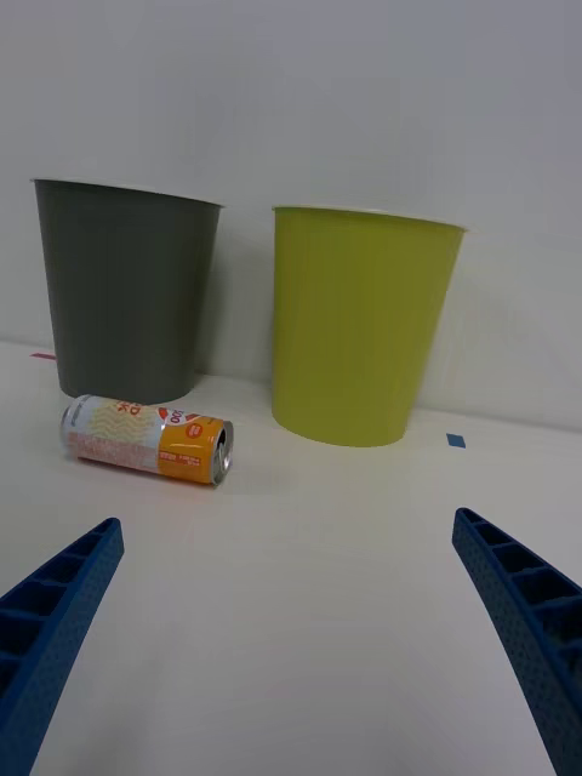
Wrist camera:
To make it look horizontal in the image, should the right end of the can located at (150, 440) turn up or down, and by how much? turn it 10 deg up
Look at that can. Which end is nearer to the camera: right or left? the right end
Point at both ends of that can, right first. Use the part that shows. (232, 455) and (60, 423)
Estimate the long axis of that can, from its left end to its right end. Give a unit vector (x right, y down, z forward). (0.98, 0.15, -0.15)
